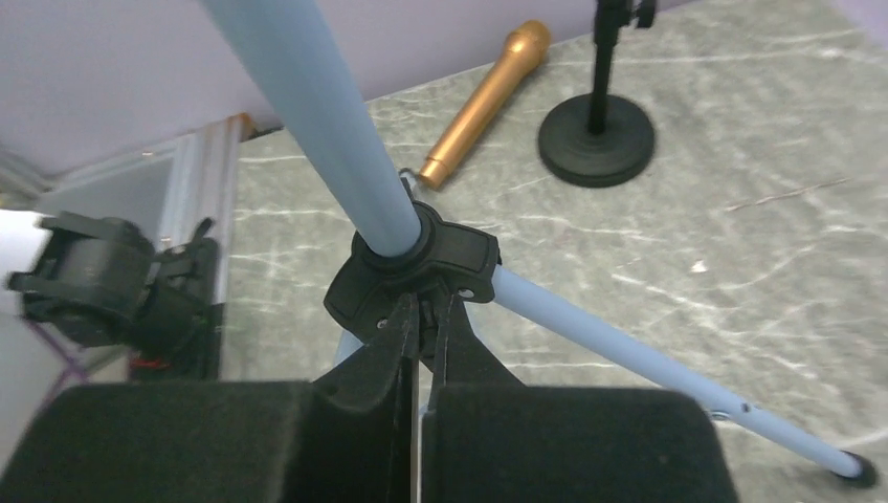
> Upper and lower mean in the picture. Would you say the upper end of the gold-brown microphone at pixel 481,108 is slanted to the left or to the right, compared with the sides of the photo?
To the right.
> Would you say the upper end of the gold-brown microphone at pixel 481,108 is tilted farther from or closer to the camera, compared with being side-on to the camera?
Farther from the camera.
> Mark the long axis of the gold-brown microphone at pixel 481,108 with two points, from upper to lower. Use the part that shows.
543,24 and 424,184
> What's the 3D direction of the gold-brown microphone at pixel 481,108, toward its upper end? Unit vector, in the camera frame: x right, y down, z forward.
x=0.55, y=-0.80, z=0.25
